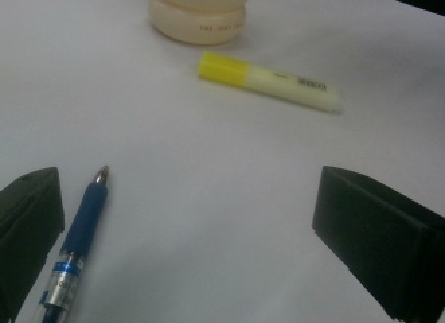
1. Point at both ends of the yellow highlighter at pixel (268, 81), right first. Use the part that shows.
(344, 103) and (200, 62)
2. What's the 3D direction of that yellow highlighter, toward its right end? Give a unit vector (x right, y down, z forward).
(0.95, 0.31, 0.08)
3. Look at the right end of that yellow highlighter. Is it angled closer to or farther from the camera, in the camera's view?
farther
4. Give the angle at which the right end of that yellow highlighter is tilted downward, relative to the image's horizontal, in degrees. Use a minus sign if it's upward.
16
